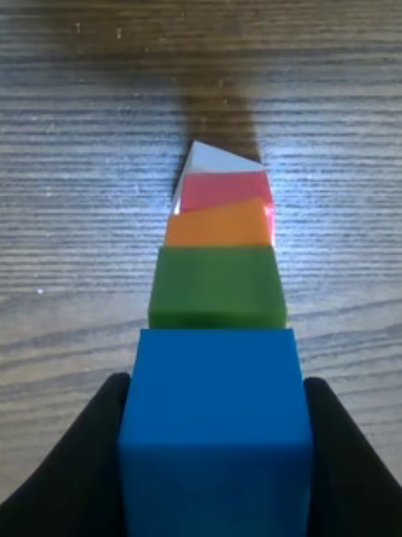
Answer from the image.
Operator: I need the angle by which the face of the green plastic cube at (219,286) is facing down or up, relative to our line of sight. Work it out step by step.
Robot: Normal (right, down, forward): [-0.02, -0.84, -0.55]
Result: Up by 55 deg
